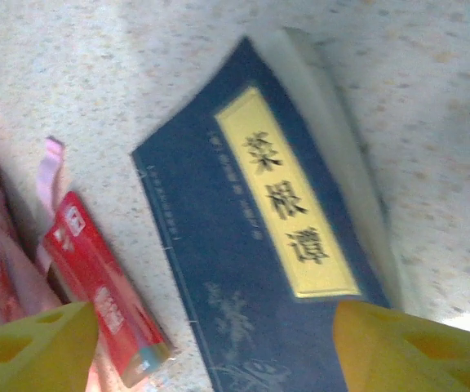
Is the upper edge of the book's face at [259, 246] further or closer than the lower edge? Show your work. Normal (right, down, forward): x=-0.62, y=0.26, z=-0.74
Result: Closer
